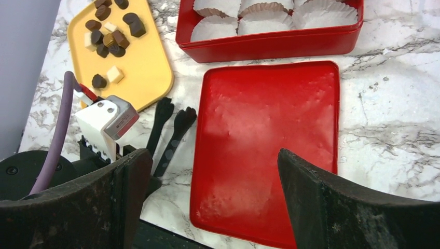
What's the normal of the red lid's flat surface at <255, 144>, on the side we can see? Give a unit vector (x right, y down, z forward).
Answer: [-0.38, -0.16, -0.91]
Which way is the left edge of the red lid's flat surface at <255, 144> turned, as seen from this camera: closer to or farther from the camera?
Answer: farther
